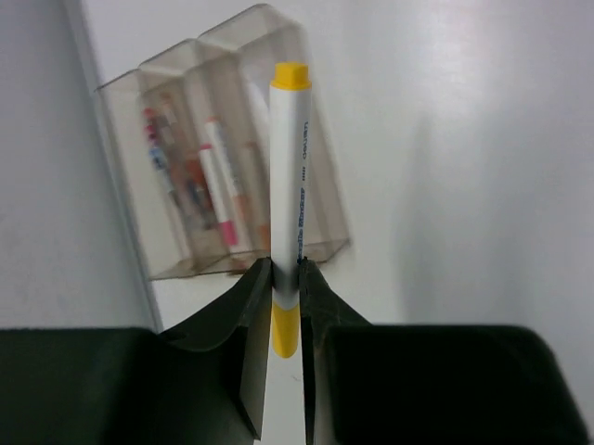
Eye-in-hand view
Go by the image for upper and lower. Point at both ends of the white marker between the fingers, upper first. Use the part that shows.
[290, 62] and [286, 357]
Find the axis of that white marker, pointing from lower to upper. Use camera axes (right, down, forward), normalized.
x=0.02, y=-0.86, z=-0.52
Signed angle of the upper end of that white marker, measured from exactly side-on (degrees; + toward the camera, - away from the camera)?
35
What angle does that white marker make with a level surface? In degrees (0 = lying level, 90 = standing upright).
13°
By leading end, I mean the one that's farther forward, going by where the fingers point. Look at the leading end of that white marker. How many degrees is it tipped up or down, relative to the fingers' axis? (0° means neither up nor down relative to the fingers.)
up by 71°
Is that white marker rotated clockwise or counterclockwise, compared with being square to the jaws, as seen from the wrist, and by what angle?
clockwise by 2°
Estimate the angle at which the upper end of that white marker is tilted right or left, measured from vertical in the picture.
right by 1°
